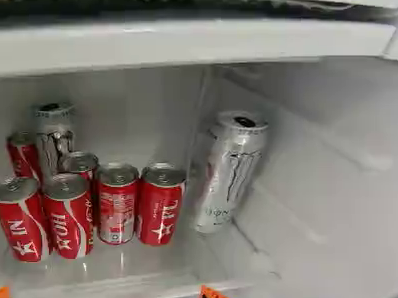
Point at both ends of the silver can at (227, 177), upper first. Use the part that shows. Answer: (249, 111) and (208, 233)
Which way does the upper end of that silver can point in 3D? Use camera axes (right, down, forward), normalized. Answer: [0.16, -0.92, -0.35]
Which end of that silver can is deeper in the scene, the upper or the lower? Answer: lower
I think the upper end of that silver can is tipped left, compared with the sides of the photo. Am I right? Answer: no
